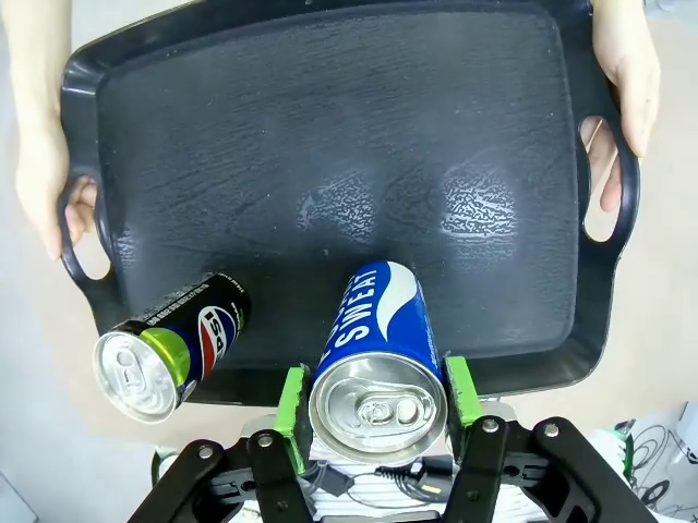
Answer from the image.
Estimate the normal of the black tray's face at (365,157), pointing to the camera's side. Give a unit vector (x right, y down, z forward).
[-0.08, 0.24, -0.97]
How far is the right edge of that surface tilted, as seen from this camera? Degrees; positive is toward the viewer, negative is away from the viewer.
2
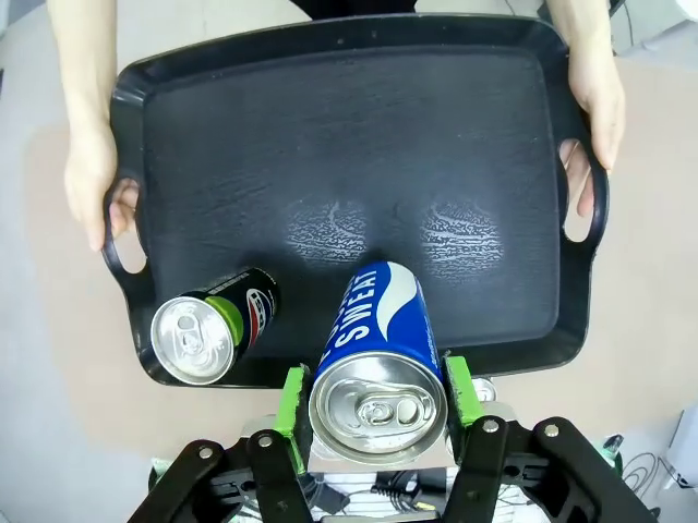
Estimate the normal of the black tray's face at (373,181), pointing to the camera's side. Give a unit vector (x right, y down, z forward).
[-0.07, 0.14, -0.99]
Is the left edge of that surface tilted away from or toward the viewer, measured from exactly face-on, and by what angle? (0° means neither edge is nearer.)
0 degrees
